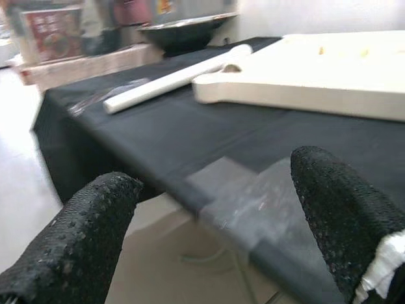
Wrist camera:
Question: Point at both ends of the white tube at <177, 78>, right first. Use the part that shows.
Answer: <251, 47> and <105, 110>

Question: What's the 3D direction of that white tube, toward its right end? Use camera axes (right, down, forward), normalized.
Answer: (0.76, -0.47, 0.46)

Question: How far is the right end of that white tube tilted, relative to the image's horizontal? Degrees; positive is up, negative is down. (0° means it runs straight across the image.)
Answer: 23

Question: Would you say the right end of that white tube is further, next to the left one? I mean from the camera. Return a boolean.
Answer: true

